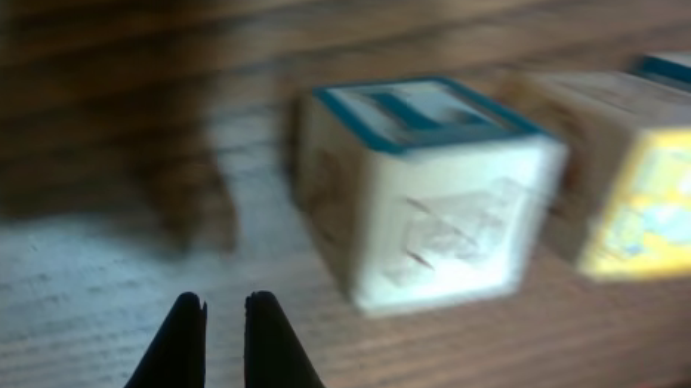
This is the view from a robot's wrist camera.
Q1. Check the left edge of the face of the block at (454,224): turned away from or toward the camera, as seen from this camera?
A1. Toward

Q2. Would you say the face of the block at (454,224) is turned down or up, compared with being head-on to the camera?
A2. Down

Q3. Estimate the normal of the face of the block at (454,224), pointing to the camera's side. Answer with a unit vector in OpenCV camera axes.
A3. x=0.38, y=0.51, z=-0.77

